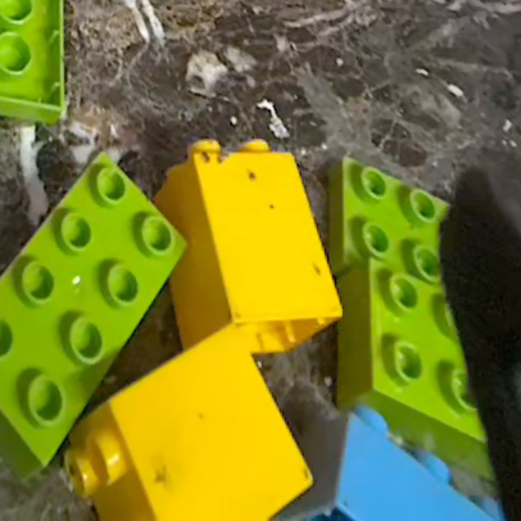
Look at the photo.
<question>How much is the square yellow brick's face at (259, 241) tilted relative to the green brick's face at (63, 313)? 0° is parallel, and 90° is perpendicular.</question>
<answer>2 degrees</answer>
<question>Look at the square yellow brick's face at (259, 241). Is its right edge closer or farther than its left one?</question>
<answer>Farther</answer>
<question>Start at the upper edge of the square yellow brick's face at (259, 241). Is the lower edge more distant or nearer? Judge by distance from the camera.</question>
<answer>Nearer</answer>
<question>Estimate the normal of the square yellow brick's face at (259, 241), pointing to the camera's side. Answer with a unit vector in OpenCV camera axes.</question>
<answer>(0.46, -0.33, -0.83)</answer>
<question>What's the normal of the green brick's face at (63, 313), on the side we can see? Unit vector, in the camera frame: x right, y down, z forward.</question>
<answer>(0.43, -0.34, -0.83)</answer>
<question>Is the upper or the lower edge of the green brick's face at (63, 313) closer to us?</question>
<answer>Lower</answer>
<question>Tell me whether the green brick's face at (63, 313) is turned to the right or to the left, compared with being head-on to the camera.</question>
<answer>Right</answer>
